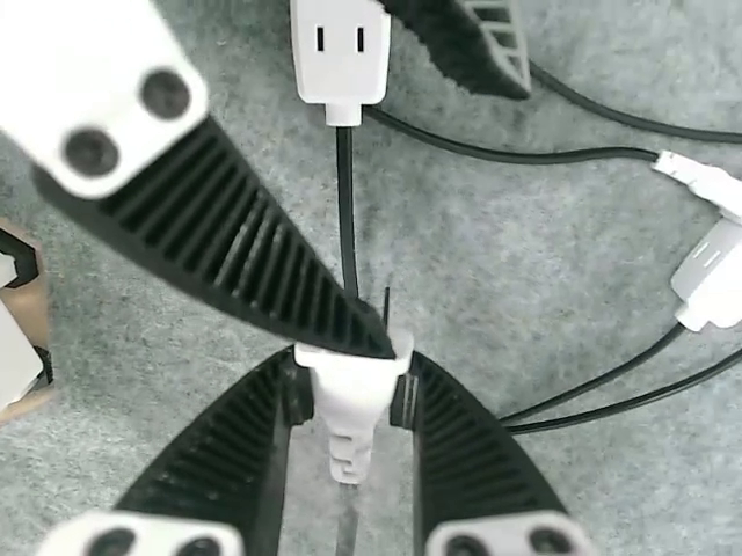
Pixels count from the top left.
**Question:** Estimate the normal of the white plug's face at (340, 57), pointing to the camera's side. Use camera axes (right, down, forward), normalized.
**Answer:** (-0.01, 0.55, -0.84)

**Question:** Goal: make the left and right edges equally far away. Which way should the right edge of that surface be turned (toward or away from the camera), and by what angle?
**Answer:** Turn it away from the camera by 3 degrees.

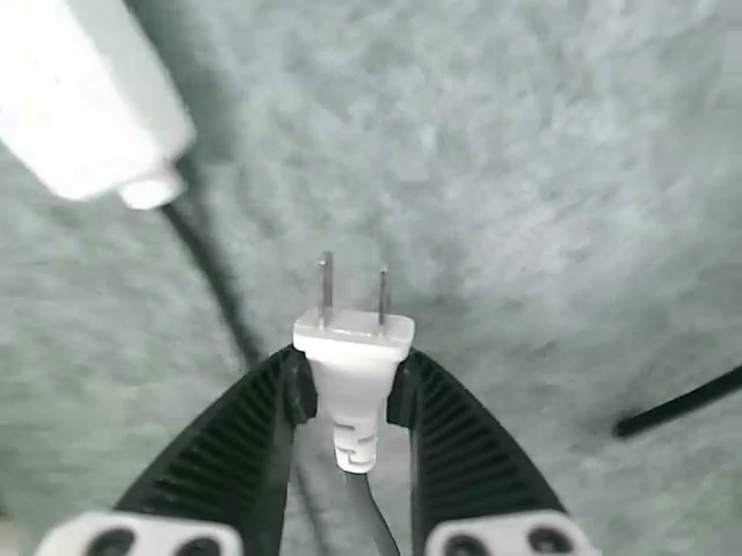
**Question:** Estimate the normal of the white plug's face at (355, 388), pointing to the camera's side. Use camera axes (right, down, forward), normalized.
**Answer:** (-0.14, 0.52, -0.84)

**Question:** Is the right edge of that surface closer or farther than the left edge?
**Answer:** Closer.

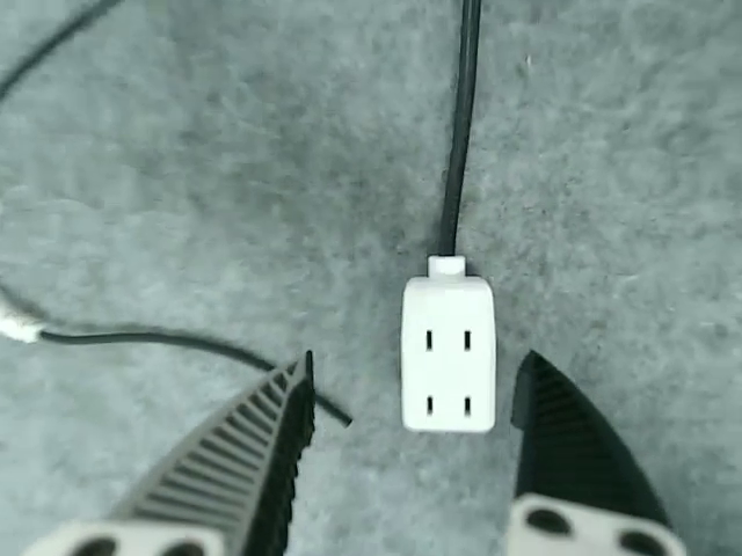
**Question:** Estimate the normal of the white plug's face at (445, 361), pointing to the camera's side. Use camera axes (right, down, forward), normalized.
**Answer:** (-0.16, 0.16, -0.97)

